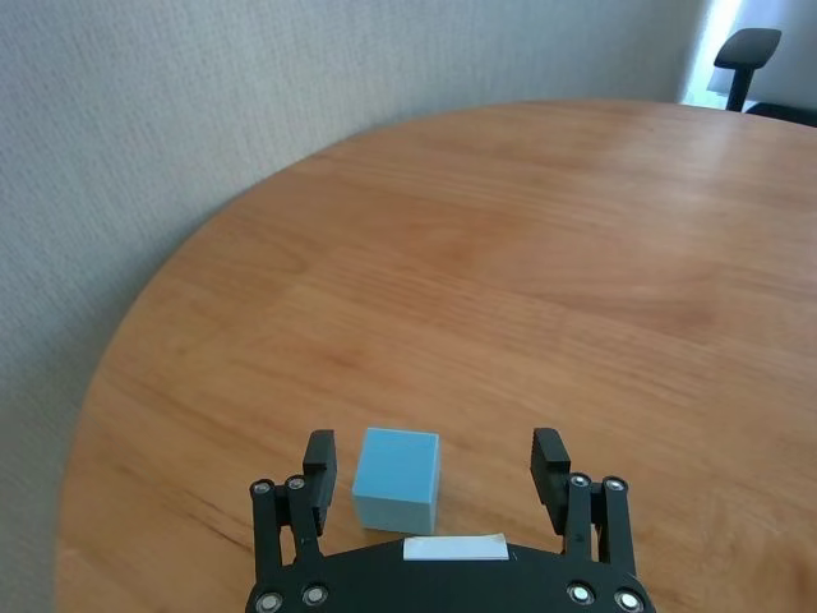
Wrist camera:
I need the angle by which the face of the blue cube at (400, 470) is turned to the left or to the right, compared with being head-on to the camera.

5° left

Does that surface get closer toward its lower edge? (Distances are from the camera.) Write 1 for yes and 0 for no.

1

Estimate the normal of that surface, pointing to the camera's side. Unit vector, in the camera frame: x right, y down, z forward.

(-0.06, -0.72, -0.69)

